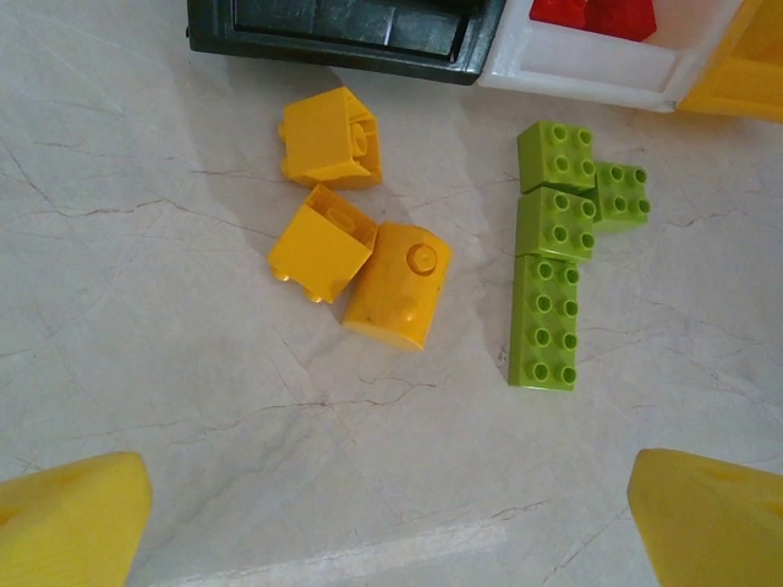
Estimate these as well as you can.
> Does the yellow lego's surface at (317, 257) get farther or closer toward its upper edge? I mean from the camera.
Closer.
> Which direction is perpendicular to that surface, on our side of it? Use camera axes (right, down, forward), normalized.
[-0.12, 0.42, -0.90]
